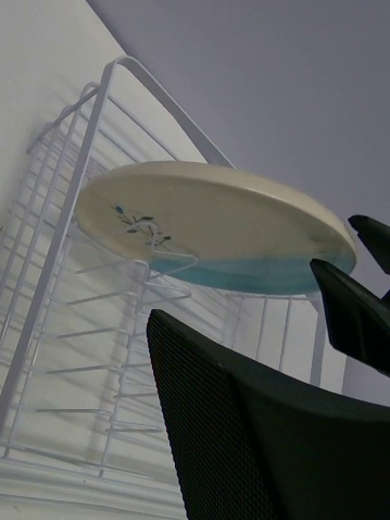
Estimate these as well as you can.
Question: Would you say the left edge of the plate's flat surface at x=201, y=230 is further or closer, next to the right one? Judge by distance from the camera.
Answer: Further

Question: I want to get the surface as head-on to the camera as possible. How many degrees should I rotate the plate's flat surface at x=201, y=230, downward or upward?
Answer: Turn it upward by 63 degrees

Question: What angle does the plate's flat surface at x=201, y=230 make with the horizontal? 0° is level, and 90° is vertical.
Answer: 90 degrees

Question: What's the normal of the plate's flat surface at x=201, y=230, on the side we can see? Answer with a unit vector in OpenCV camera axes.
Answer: x=-0.20, y=0.90, z=-0.39

